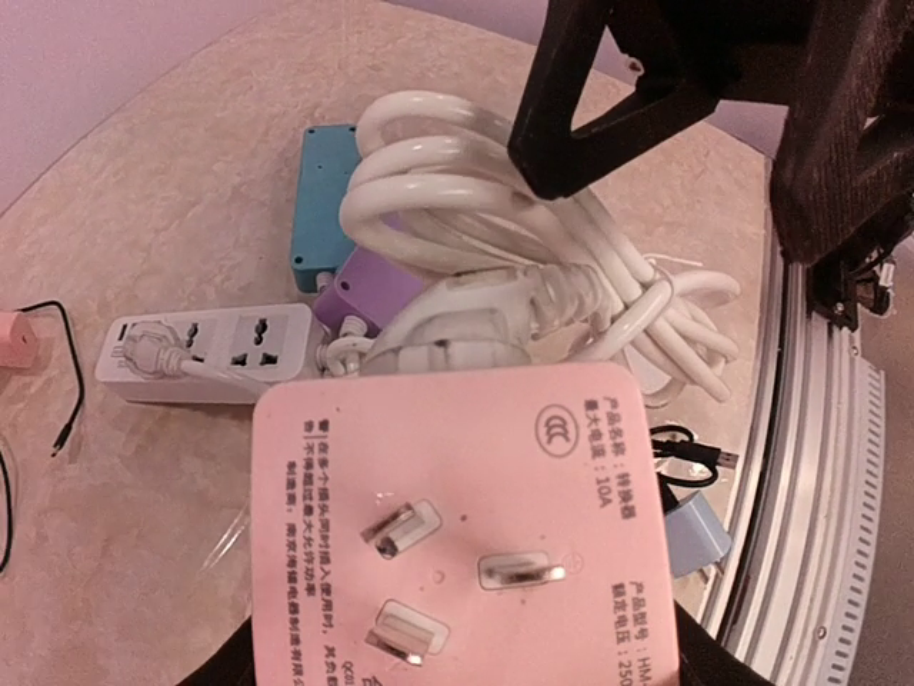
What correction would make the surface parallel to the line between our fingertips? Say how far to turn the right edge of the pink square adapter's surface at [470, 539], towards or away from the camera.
0°

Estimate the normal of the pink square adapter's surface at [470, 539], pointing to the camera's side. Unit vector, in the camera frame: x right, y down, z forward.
x=-0.01, y=-0.39, z=-0.92

